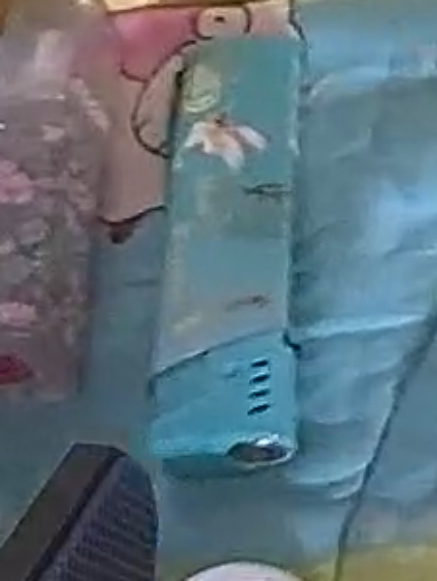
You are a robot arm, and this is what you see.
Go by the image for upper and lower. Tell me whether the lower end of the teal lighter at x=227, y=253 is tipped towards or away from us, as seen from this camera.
towards

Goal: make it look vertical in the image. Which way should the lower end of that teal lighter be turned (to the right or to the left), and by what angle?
turn it 2 degrees right

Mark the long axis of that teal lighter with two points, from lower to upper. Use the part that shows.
x=222, y=478 and x=238, y=29

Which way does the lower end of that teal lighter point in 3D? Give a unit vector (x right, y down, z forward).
(-0.03, 0.84, -0.55)

